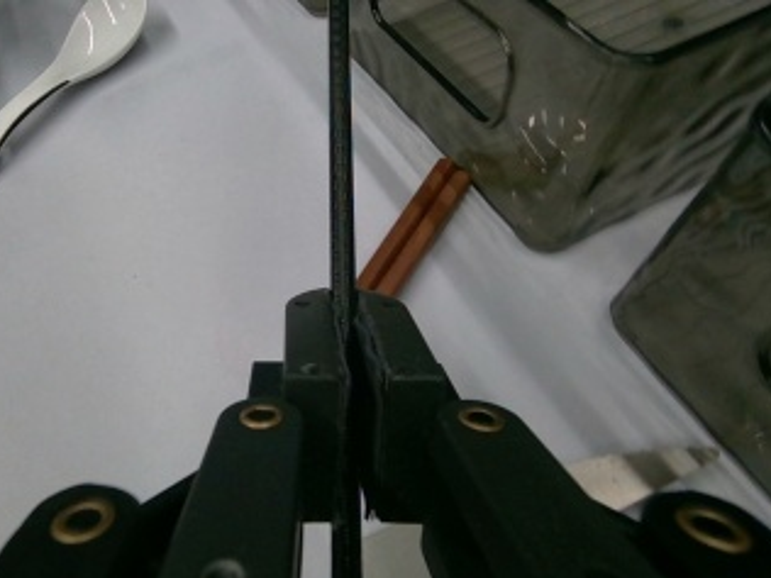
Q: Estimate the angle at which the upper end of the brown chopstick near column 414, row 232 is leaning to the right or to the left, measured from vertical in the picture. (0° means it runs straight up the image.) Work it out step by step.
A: Ends: upper column 458, row 166; lower column 372, row 294
Result: 34 deg to the right
